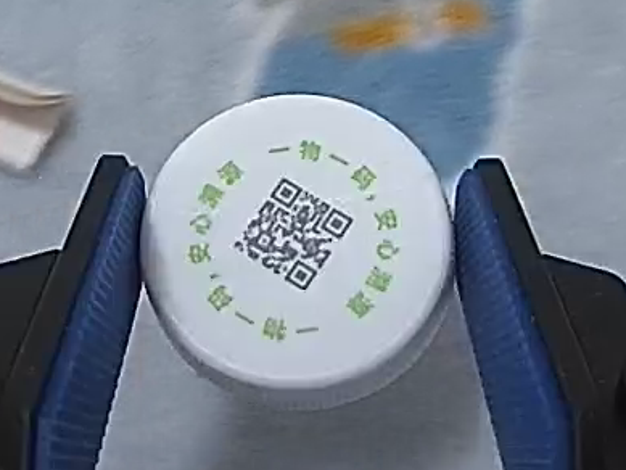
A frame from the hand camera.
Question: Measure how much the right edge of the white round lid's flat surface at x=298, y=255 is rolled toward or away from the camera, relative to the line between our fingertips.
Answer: 6 deg toward

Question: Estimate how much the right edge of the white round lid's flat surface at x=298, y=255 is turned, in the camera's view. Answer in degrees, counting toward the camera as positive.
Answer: 7

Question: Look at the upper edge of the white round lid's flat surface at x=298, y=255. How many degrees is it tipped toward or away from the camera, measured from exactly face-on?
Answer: 17 deg away

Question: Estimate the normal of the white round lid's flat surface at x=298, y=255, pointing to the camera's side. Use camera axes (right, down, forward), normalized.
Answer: [-0.10, -0.30, -0.95]

